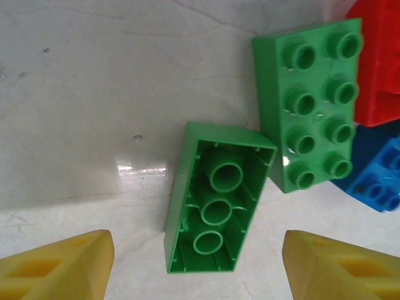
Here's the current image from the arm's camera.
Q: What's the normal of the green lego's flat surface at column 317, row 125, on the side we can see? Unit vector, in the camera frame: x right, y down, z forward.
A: [0.20, 0.40, -0.89]
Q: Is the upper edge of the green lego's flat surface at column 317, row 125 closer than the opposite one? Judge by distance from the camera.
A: yep
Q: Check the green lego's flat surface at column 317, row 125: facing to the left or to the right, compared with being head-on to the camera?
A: right
